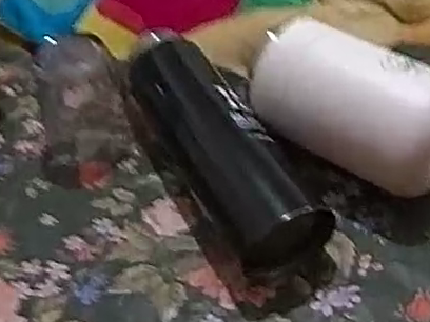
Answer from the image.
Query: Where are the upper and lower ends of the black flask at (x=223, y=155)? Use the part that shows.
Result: (x=147, y=43) and (x=301, y=263)
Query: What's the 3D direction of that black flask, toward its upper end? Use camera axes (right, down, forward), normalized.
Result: [-0.43, -0.65, 0.63]
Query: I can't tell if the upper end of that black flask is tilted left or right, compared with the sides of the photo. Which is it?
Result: Left.
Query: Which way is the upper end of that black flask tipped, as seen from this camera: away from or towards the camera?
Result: Away.
